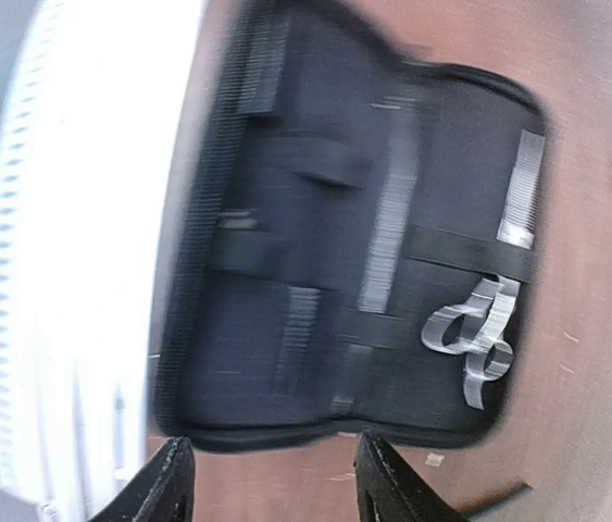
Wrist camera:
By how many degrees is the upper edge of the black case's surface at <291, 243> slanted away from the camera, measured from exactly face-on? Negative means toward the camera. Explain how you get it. Normal (right, down, forward): x=0.58, y=0.12, z=-0.81
Result: -5
